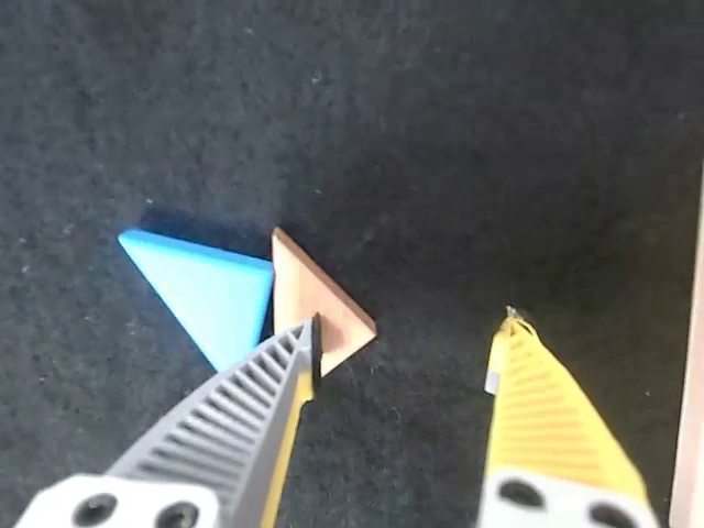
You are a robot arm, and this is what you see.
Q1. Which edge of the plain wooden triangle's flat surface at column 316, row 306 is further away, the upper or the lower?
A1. Lower

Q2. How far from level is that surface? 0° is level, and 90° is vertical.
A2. 2 degrees

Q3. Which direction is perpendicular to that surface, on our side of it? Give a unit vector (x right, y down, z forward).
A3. x=0.05, y=0.38, z=-0.92

